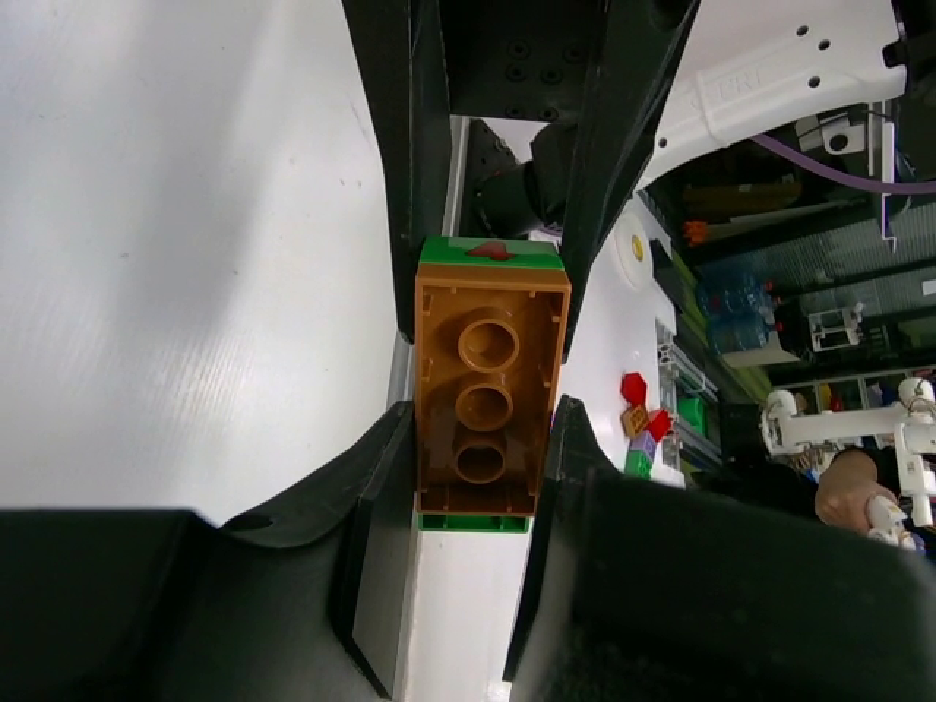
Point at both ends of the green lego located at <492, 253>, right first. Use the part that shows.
<563, 257> and <422, 248>
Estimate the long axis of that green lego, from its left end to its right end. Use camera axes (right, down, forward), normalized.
[1.00, 0.06, 0.01]
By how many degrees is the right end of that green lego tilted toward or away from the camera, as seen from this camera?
away from the camera by 3°
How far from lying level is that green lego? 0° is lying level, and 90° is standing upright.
49°
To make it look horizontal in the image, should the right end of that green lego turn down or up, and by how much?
turn it up by 4°
